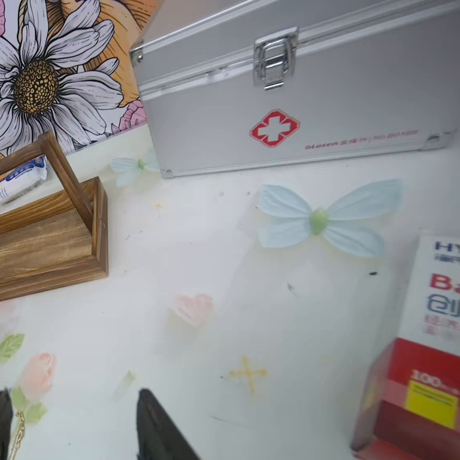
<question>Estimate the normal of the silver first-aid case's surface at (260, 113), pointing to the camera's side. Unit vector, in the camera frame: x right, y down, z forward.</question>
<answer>x=-0.10, y=0.77, z=-0.63</answer>
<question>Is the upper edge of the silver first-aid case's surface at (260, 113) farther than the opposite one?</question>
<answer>nope</answer>
